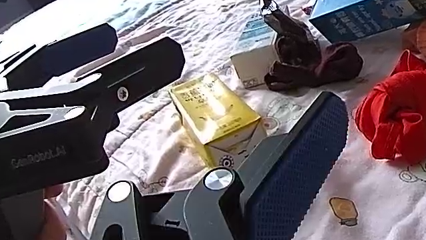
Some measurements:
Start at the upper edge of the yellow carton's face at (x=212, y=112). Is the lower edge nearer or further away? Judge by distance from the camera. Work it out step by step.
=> Normal (right, down, forward): (-0.35, -0.84, -0.42)
Result: nearer
